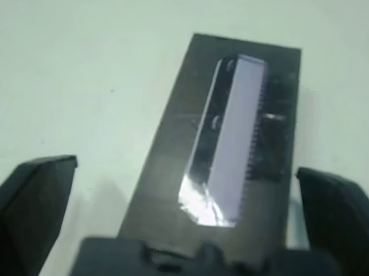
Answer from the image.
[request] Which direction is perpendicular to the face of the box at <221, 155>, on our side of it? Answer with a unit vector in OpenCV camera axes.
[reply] [0.00, -0.62, -0.78]
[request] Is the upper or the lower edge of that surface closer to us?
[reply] Lower.
